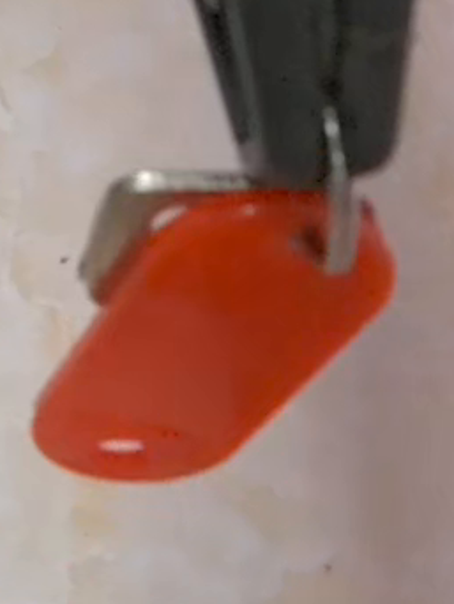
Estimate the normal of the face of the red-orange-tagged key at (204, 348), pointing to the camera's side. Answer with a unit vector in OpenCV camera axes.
(-0.05, 0.79, -0.62)
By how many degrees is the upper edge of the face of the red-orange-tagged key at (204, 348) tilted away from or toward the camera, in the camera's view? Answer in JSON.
{"direction": "toward", "degrees": 54}
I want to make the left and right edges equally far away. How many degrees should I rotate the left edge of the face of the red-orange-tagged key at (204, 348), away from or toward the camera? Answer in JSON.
{"turn": "toward", "degrees": 6}
